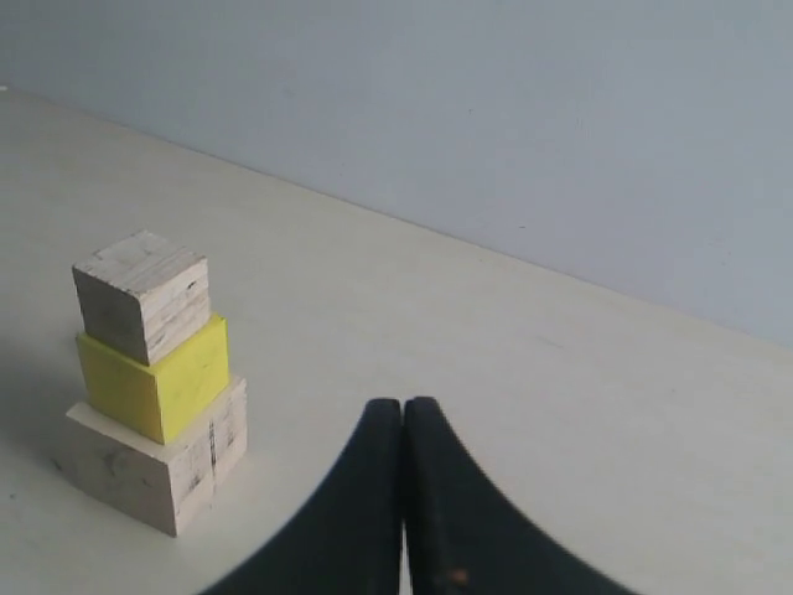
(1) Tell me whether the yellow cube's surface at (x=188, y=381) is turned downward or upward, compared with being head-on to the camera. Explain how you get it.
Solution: Normal (right, down, forward): [0.89, 0.35, -0.30]
Result: Down.
